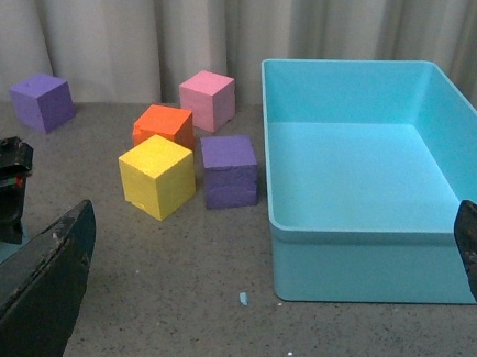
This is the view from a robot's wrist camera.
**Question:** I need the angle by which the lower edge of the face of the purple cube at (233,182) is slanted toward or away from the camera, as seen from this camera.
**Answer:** 39° away

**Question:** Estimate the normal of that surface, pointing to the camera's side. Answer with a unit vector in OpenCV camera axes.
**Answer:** [0.12, 0.62, -0.78]

